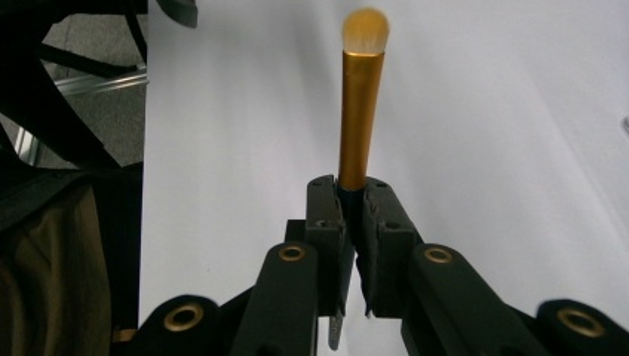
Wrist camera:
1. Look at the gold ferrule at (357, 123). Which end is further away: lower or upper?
the lower end
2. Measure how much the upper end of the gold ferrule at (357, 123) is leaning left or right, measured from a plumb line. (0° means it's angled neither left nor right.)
5° right
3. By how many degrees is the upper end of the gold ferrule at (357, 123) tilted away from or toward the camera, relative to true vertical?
24° away from the camera
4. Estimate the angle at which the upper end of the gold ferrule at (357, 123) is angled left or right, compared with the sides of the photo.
4° right
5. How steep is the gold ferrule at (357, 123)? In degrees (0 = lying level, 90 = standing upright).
65°
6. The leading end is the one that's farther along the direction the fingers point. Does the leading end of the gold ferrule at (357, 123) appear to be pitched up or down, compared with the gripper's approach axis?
down
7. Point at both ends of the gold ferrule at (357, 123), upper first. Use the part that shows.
(362, 53) and (352, 189)
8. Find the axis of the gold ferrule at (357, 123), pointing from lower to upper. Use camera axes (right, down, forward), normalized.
[-0.02, -0.74, -0.67]
